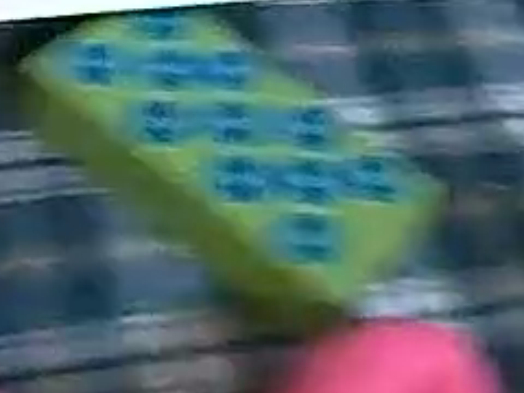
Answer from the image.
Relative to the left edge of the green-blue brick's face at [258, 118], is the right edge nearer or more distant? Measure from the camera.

more distant

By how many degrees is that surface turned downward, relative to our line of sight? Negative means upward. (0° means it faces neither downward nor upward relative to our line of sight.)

-42

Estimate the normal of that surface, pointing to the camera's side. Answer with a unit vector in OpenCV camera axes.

(0.17, -0.62, -0.77)

